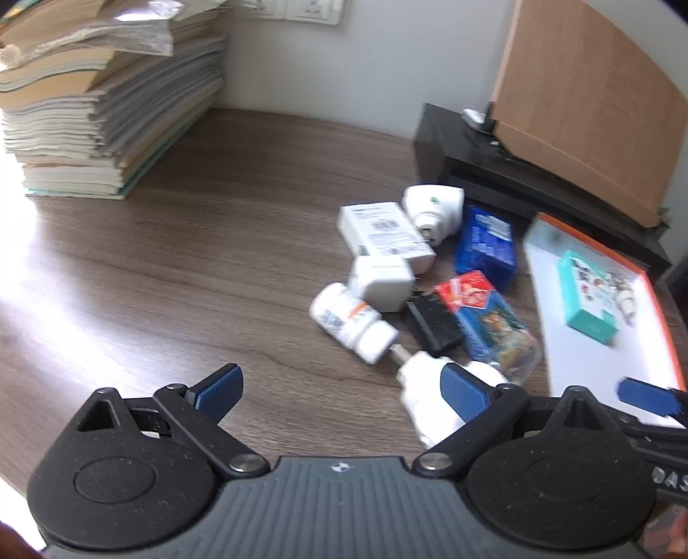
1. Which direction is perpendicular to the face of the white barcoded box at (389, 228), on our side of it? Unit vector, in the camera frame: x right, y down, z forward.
[0.16, -0.63, -0.76]
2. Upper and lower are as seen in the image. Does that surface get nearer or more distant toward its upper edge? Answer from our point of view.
More distant.
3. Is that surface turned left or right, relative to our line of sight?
Right.
